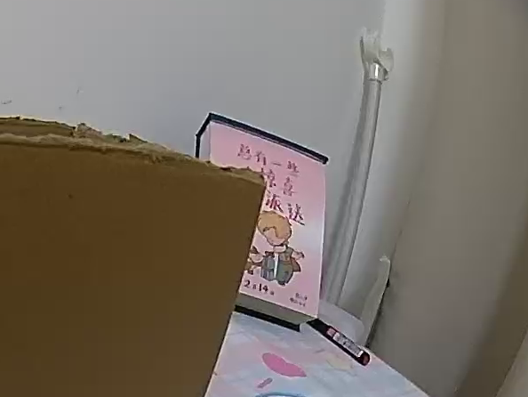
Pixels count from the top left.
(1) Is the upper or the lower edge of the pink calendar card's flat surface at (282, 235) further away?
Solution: Upper.
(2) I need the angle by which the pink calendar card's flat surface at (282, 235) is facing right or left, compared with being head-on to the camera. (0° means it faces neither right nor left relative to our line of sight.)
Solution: Right by 27 degrees.
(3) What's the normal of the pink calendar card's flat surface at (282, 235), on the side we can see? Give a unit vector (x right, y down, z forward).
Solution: x=0.40, y=-0.32, z=-0.86
